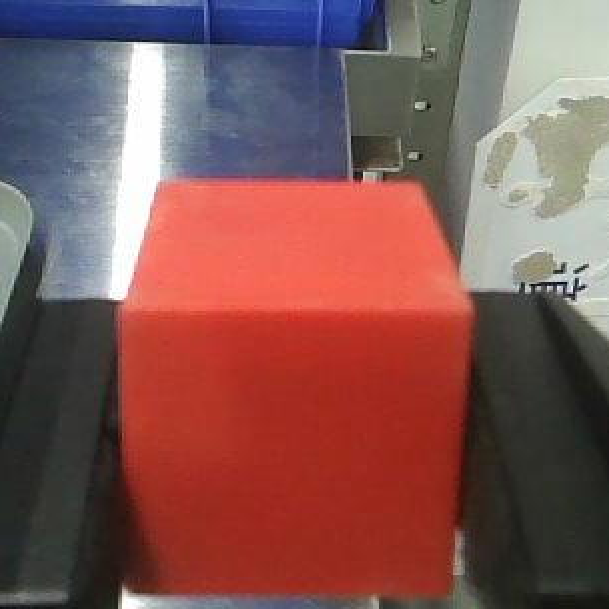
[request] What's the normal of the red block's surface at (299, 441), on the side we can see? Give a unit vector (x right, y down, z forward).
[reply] [0.10, 0.44, -0.89]
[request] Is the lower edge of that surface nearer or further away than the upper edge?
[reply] further away
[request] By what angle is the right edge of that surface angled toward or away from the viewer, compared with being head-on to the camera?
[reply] 7 degrees away
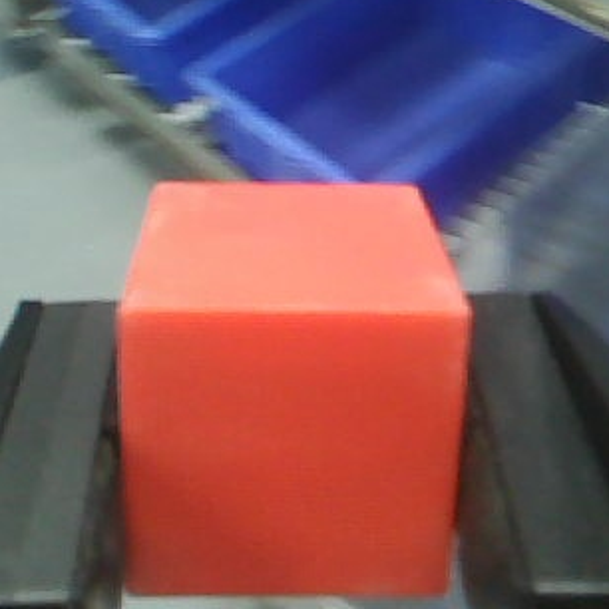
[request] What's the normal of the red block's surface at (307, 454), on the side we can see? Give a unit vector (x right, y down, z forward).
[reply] [0.08, 0.61, -0.79]
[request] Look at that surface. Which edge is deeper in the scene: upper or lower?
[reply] lower
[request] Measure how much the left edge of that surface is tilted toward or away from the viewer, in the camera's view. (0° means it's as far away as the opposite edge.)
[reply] 7 degrees toward
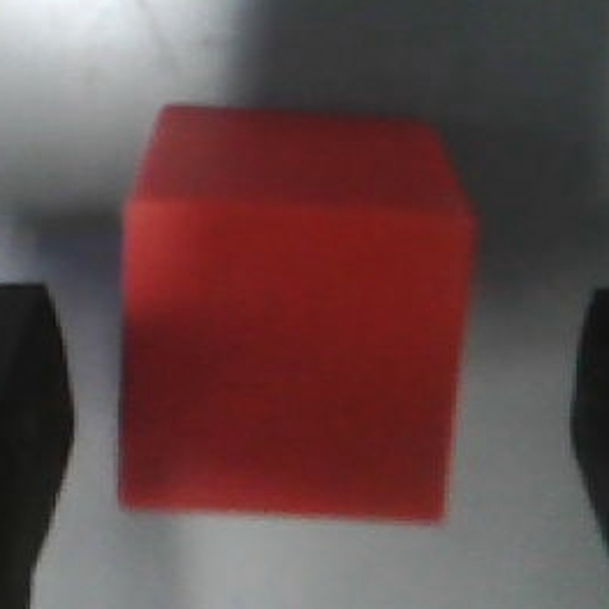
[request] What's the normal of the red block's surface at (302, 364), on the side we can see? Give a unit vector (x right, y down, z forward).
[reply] [0.00, 0.38, -0.93]
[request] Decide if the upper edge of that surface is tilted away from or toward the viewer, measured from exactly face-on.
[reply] toward
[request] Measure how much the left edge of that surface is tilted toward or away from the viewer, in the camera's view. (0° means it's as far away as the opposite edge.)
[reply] 0 degrees
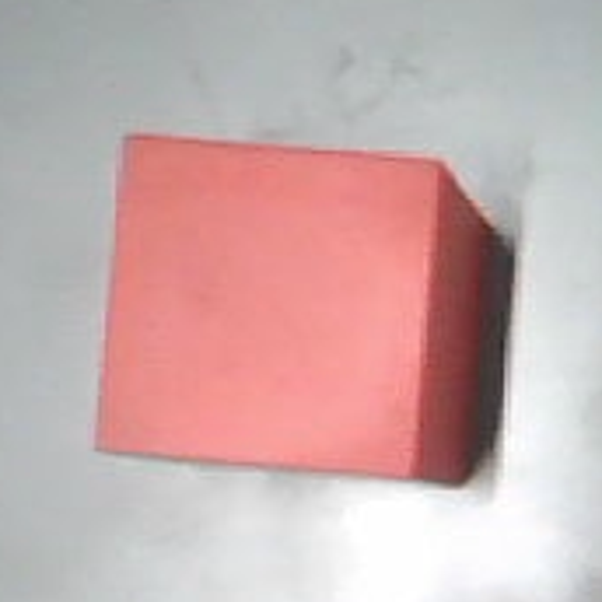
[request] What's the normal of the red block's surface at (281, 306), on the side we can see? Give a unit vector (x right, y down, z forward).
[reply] [-0.25, -0.14, -0.96]
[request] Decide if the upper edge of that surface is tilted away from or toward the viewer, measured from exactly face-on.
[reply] away
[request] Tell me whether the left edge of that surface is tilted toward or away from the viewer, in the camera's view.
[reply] away
